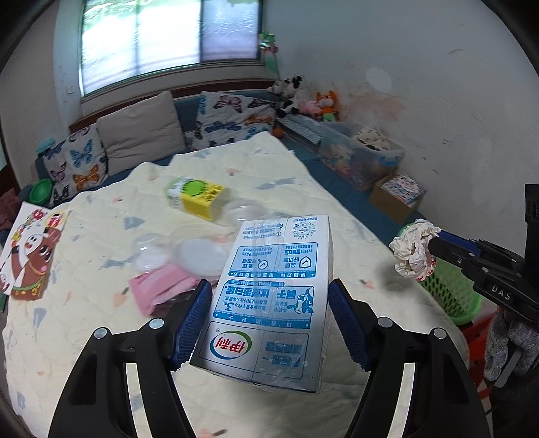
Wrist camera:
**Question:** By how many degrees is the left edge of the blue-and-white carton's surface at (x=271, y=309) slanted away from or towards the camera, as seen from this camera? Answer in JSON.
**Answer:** {"direction": "away", "degrees": 13}

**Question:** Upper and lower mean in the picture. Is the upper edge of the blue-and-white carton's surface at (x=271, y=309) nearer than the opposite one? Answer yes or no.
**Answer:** no

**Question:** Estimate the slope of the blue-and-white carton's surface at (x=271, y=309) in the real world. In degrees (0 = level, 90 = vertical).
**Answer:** 15°

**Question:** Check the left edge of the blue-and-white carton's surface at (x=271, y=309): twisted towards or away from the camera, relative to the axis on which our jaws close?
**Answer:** away

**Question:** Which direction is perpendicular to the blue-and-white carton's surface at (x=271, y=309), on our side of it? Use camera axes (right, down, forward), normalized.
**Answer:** [-0.21, -0.73, -0.65]

